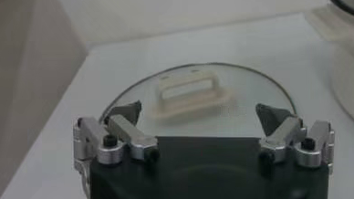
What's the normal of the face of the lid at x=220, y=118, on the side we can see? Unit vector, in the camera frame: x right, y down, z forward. [-0.17, -0.77, -0.61]
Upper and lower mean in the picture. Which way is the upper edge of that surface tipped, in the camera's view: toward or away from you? away
